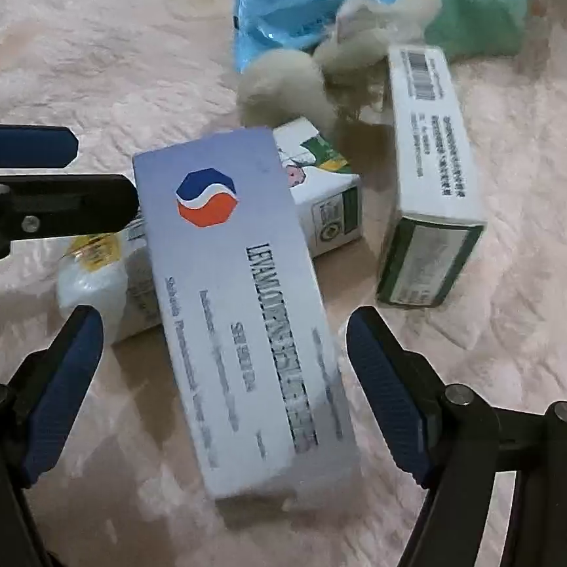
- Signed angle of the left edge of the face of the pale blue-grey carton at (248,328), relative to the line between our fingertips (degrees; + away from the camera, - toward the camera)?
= 3
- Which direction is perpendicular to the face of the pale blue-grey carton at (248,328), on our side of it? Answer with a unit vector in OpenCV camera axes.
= x=0.10, y=-0.13, z=-0.99
